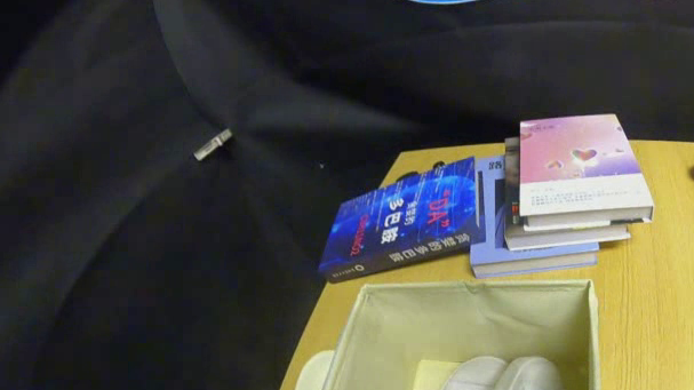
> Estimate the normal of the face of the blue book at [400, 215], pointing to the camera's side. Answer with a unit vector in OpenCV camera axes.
[-0.58, -0.69, -0.44]
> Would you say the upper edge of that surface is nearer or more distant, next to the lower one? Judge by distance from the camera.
More distant.
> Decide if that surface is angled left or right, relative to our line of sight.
Left.
